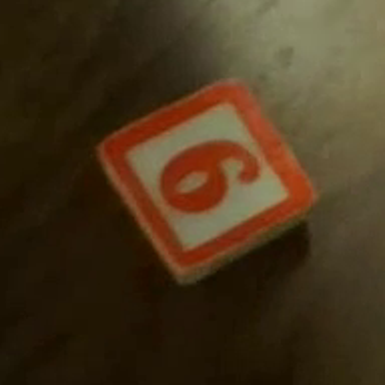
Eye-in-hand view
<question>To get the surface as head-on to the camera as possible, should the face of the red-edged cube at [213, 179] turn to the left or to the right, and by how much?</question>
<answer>turn it to the left by 1 deg</answer>
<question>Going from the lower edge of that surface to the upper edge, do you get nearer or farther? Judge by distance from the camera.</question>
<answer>farther</answer>
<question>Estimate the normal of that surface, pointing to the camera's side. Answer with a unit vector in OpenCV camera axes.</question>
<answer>x=0.00, y=-0.16, z=-0.99</answer>
